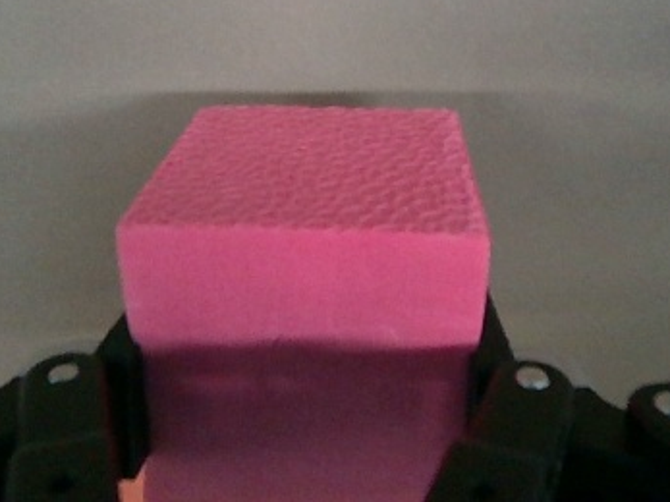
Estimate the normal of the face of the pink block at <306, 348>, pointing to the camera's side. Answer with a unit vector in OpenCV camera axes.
[-0.06, 0.49, -0.87]
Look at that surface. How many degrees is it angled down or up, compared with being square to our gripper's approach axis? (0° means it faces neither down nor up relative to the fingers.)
9° down
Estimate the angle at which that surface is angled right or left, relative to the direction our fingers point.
1° left
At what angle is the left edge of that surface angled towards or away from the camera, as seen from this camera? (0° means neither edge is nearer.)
6° away from the camera
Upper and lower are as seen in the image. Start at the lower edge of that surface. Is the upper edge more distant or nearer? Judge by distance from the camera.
nearer
